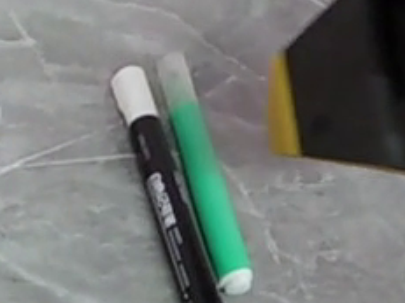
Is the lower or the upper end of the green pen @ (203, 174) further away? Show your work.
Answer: Ends: upper (168, 55); lower (240, 294)
Axis, lower to upper (right, down, forward): x=-0.24, y=-0.80, z=0.55
Result: The upper end.
